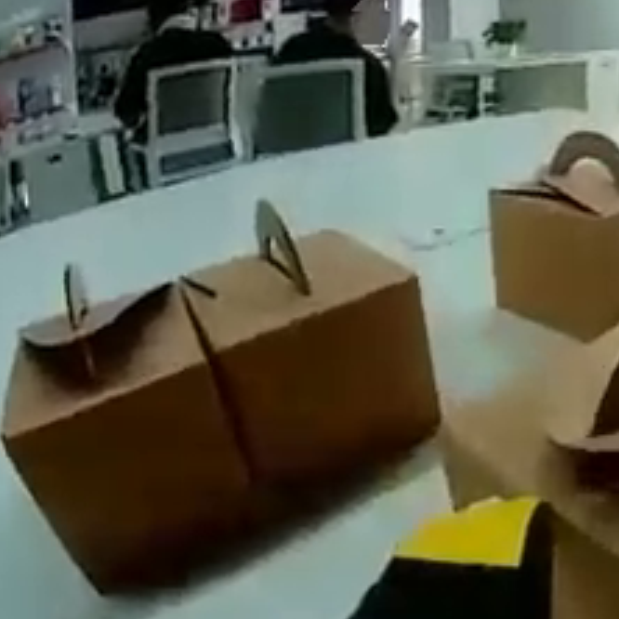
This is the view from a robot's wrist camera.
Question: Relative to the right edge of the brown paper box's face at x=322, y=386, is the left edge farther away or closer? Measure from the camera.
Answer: Closer

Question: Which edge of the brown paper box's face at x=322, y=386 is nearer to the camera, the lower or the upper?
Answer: Upper

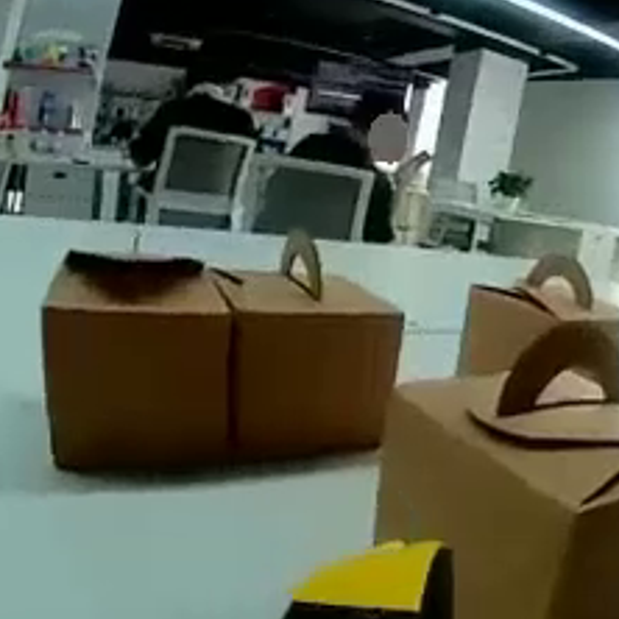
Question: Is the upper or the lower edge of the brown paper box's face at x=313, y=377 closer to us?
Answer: Upper

